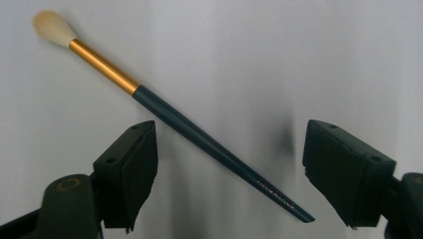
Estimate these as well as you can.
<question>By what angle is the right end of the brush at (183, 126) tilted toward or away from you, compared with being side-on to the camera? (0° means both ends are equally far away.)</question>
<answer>away by 3°</answer>
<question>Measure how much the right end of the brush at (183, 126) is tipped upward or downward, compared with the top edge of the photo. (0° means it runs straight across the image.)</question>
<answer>down by 37°</answer>
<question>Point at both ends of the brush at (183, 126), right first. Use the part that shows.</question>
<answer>(312, 222) and (36, 15)</answer>
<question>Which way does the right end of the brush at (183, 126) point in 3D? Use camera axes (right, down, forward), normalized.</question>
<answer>[0.79, 0.61, 0.12]</answer>
